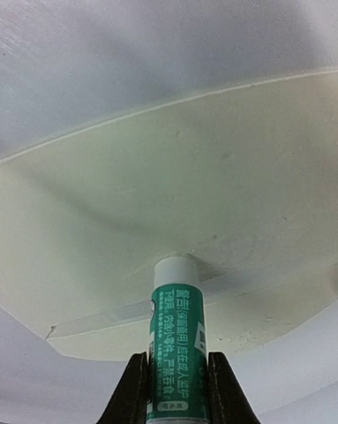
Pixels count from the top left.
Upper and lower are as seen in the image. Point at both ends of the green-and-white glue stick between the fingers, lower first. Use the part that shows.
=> <181, 423> and <174, 256>
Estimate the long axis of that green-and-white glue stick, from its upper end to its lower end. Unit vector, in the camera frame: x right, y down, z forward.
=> x=0.01, y=0.65, z=-0.76
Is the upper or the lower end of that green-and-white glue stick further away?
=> the upper end
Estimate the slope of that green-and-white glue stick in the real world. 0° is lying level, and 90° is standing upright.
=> 82°
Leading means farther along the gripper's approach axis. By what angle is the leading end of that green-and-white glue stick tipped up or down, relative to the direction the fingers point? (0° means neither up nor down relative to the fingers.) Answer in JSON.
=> {"direction": "up", "degrees": 14}
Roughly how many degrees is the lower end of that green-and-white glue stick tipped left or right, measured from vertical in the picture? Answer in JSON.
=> {"direction": "right", "degrees": 2}
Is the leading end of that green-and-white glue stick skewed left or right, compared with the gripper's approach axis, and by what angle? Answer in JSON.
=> {"direction": "left", "degrees": 2}
